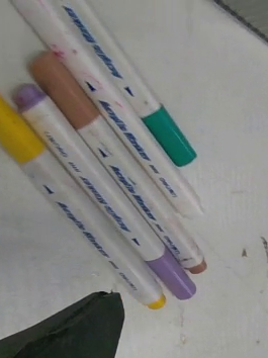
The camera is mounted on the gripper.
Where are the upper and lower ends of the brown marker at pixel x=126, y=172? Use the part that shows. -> x=38, y=55 and x=202, y=272
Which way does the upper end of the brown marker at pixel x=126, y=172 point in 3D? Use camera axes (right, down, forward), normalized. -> x=-0.57, y=-0.78, z=-0.27
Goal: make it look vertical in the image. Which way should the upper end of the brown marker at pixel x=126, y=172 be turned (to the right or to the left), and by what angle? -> Turn it to the right by 37°.
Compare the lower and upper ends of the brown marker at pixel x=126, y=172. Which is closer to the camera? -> The upper end.
